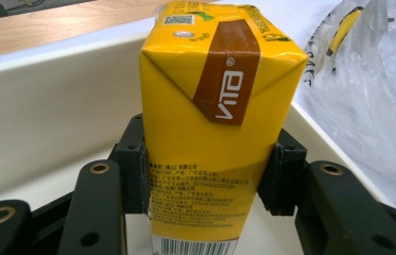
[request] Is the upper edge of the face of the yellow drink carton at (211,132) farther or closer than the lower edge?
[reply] Closer
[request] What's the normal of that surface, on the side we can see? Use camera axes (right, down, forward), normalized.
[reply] [0.04, 0.54, -0.84]
